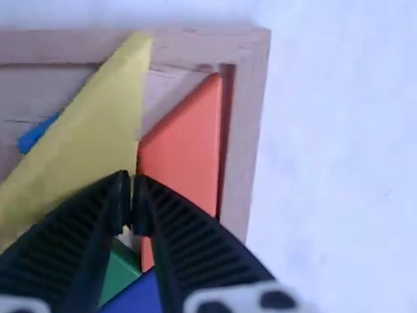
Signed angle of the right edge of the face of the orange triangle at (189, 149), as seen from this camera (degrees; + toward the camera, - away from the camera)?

-7

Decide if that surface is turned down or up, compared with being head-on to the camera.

Down.

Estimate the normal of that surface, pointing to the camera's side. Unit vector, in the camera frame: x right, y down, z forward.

[0.15, 0.40, -0.91]

